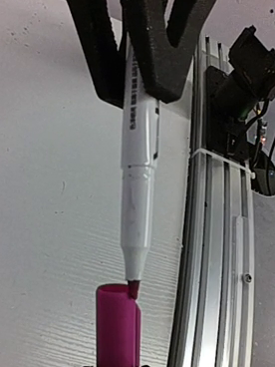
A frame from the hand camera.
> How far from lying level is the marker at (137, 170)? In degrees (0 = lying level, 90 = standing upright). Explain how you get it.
Ends: upper (139, 41); lower (134, 298)
Axis, lower to upper (right, down, forward): (0.02, -0.99, 0.13)
Up: (0.39, -0.50, -0.78)
Result: 23 degrees
